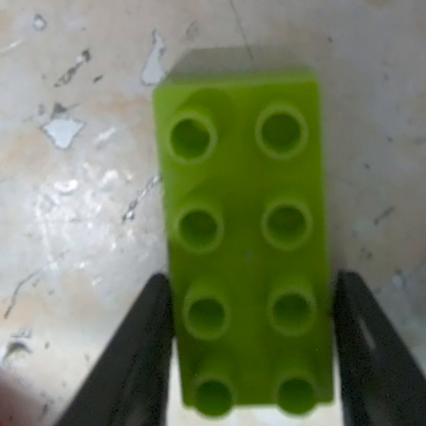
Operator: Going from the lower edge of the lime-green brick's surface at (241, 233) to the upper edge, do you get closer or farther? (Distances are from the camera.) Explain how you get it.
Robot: Normal (right, down, forward): x=-0.06, y=0.44, z=-0.90
Result: closer
